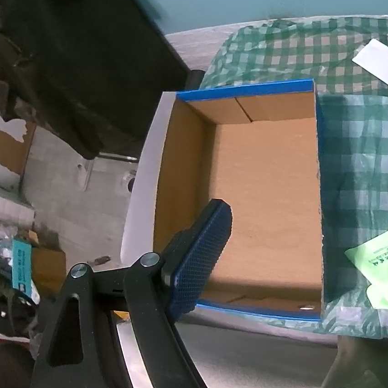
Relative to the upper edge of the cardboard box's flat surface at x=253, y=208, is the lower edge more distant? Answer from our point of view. No
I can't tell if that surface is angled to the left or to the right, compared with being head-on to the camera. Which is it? Left
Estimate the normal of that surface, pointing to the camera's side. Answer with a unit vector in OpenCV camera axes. [-0.50, -0.22, -0.84]
